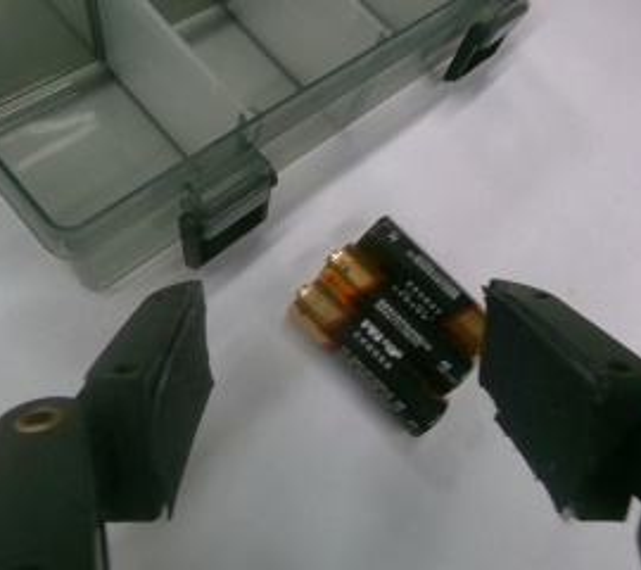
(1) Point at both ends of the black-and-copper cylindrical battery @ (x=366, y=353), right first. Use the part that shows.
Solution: (x=436, y=420) and (x=301, y=289)
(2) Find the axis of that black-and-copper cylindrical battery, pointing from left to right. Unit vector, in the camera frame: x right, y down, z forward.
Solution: [0.72, 0.69, -0.07]
